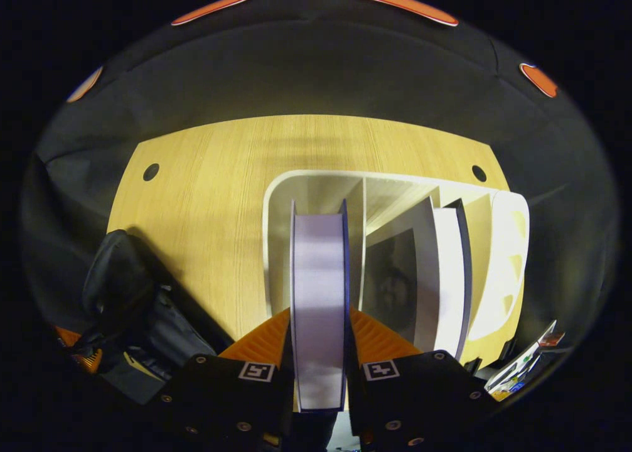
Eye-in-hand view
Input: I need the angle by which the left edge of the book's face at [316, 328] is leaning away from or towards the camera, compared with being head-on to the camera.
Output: Towards the camera by 2°
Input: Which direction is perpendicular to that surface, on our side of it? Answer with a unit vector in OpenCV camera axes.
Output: x=0.03, y=-0.38, z=-0.92
